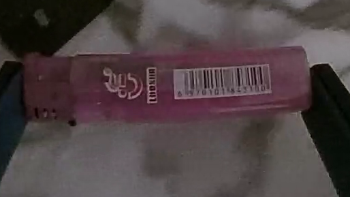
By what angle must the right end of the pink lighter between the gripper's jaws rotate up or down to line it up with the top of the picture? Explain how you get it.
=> Ends: right (309, 76); left (22, 89)
Result: Turn it down by 3°
